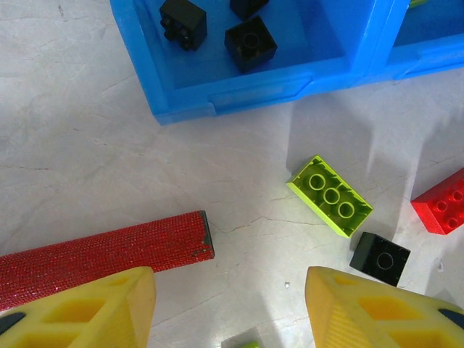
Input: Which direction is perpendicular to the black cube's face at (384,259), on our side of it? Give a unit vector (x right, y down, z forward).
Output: [0.05, -0.08, -1.00]
